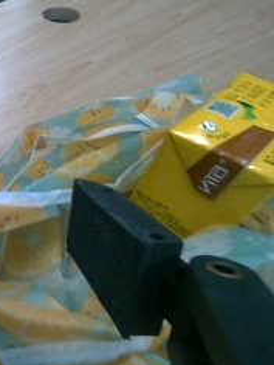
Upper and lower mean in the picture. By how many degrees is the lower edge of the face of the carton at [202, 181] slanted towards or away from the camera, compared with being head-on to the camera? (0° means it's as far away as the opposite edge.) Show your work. Normal (right, down, forward): [-0.53, 0.41, -0.74]
Result: away from the camera by 27°
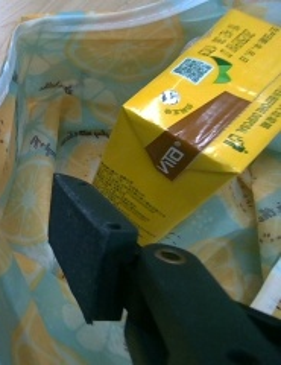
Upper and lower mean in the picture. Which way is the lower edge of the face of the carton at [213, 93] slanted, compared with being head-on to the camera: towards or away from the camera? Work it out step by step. Normal (right, down, forward): [0.30, -0.42, -0.86]
Result: towards the camera
